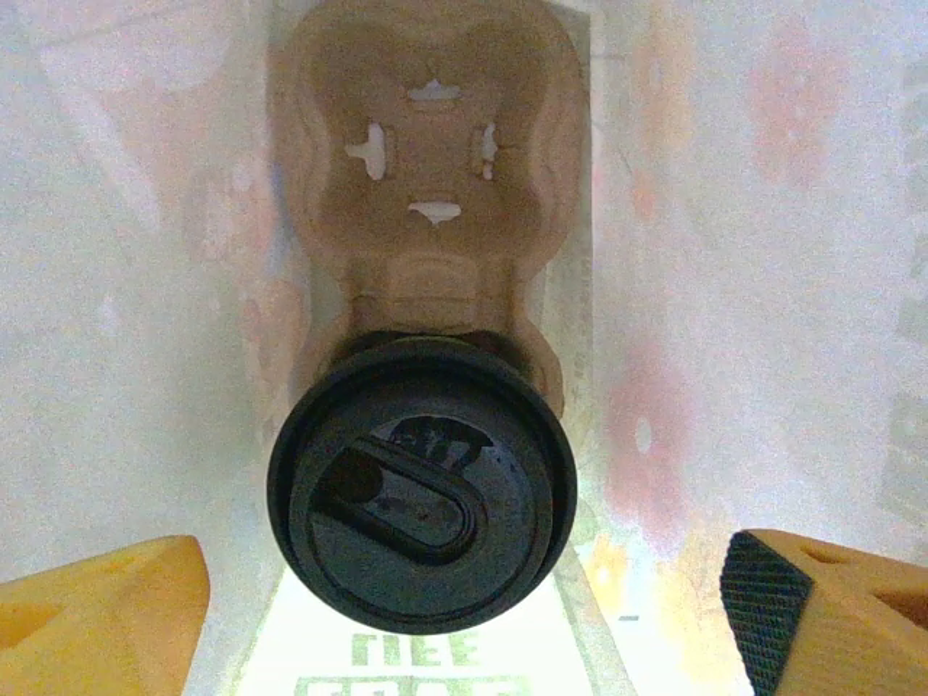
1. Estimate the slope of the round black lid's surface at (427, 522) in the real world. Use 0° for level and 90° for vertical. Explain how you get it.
Normal (right, down, forward): (0.01, 0.24, -0.97)
Up: (0.02, 0.30, -0.95)
Result: 3 degrees
